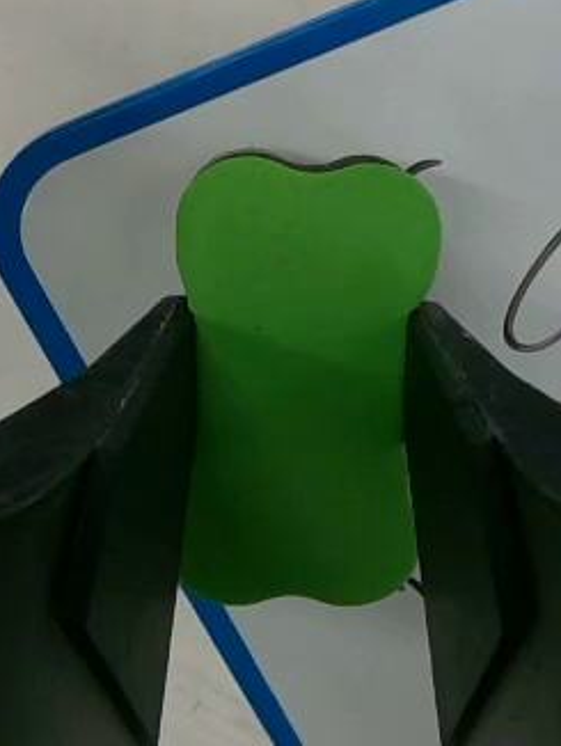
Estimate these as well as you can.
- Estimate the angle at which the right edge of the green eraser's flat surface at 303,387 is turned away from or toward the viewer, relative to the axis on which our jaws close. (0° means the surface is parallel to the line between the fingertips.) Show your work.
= Normal (right, down, forward): x=0.04, y=0.24, z=-0.97
Line between the fingertips: x=1.00, y=0.01, z=-0.02
Result: 4 deg away from the viewer
